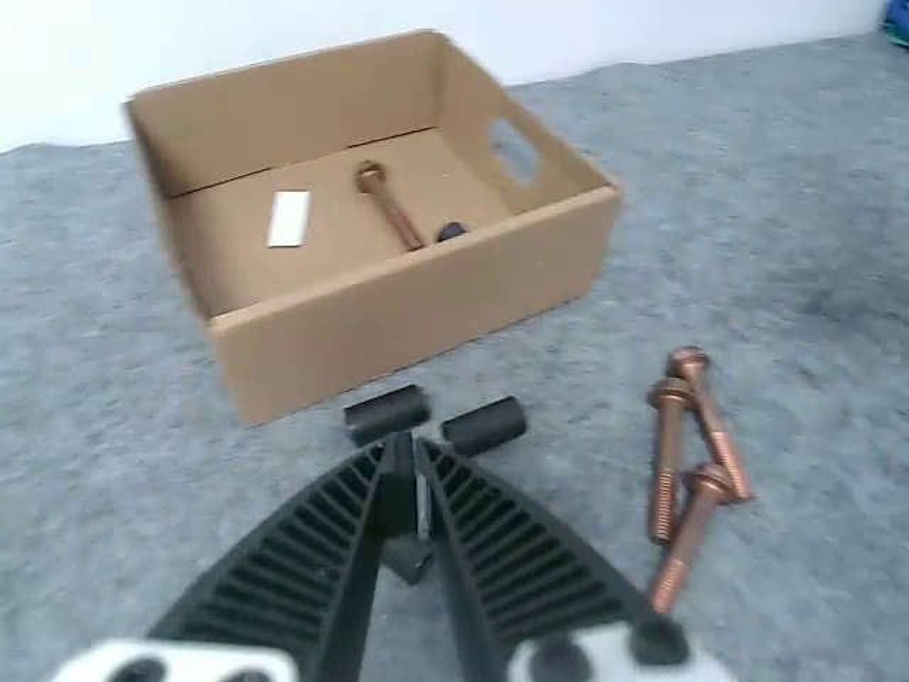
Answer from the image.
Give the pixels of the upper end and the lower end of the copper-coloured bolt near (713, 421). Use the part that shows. (682, 347) and (746, 500)
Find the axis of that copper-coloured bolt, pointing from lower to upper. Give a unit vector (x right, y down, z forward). (-0.10, -0.77, 0.63)
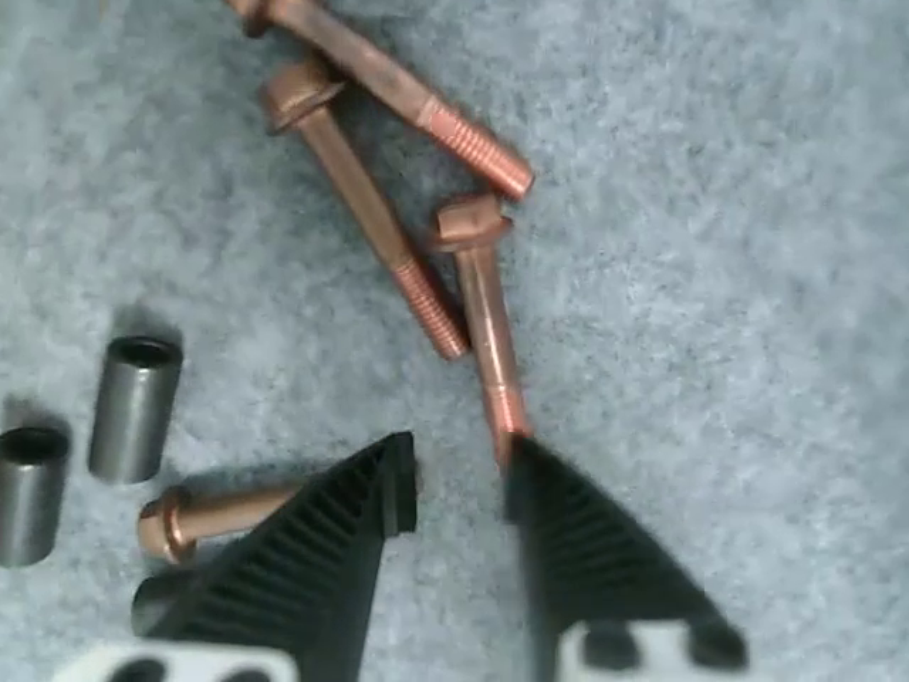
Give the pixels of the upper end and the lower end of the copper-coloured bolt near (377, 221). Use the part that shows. (280, 70) and (463, 354)
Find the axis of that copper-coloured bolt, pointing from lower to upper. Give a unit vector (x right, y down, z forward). (-0.51, -0.79, -0.34)
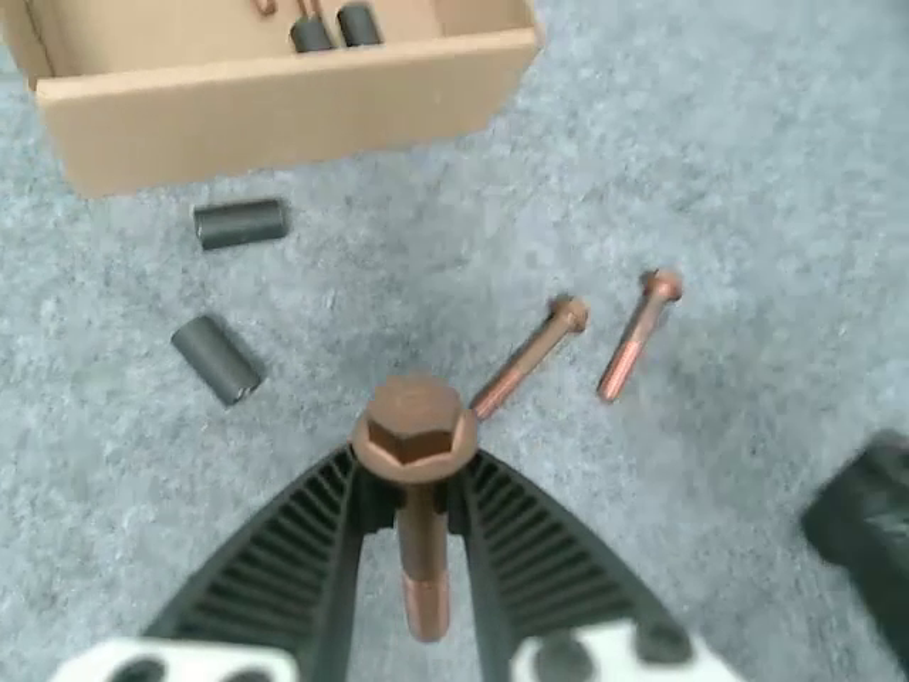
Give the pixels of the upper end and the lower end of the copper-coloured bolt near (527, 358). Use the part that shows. (582, 300) and (474, 415)
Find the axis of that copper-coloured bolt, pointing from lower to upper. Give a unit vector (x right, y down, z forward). (0.67, -0.66, 0.34)
